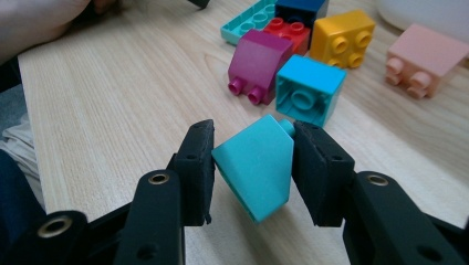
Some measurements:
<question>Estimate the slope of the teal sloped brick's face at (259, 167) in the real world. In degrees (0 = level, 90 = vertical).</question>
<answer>16°</answer>
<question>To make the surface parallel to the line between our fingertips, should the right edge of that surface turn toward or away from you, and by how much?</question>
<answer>turn it 3° away from me</answer>
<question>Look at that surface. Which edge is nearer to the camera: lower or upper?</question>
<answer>lower</answer>
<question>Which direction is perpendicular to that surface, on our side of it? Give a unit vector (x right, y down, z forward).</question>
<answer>x=-0.03, y=-0.34, z=-0.94</answer>
